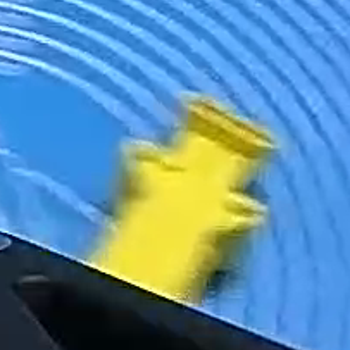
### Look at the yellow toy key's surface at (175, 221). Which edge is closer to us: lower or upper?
lower

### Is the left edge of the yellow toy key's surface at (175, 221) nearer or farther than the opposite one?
nearer

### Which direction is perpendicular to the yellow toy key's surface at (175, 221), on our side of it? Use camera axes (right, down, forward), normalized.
x=0.33, y=-0.61, z=-0.72

